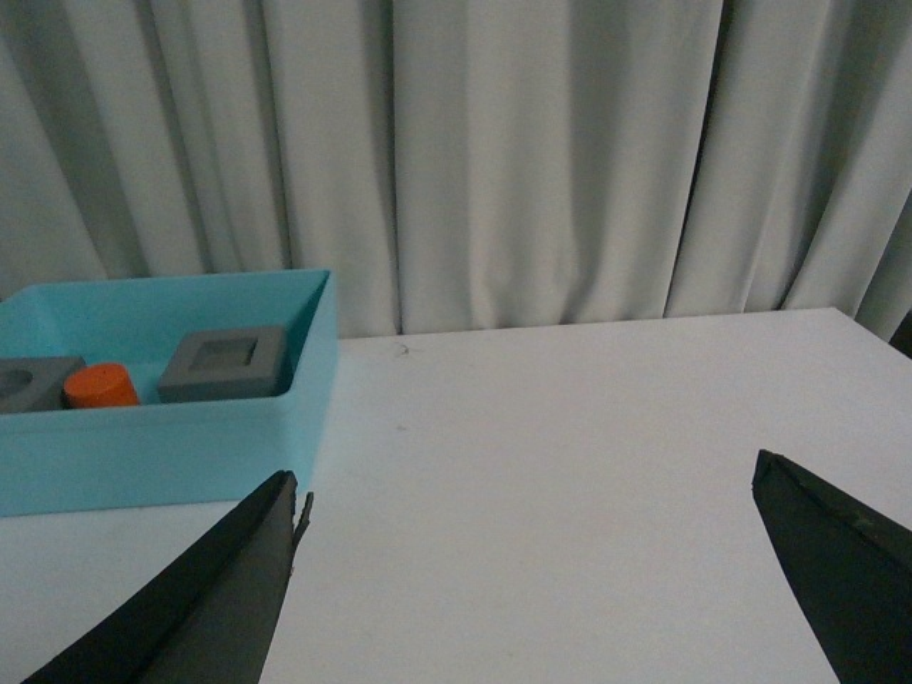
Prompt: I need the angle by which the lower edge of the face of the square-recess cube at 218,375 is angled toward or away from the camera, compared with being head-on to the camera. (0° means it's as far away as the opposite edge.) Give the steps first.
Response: Normal (right, down, forward): x=0.01, y=-0.86, z=-0.51
Result: Toward the camera by 58°

